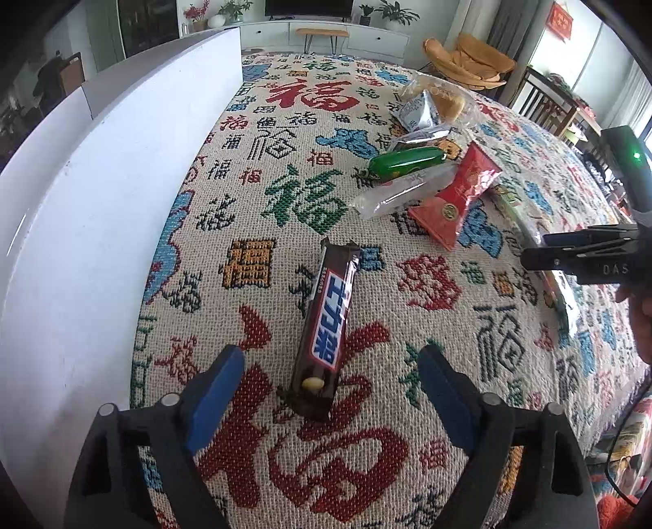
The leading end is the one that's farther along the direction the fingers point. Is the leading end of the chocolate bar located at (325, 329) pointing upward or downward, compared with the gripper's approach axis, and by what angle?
upward by 48°
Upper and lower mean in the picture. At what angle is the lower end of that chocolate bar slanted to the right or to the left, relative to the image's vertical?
to the left by 12°
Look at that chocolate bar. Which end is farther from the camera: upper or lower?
the upper end
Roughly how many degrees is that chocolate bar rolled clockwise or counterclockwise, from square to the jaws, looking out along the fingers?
clockwise by 15°
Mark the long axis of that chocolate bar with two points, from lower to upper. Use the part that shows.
(306, 418) and (343, 240)
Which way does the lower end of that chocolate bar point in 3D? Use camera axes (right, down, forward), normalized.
x=-0.20, y=0.85, z=-0.49
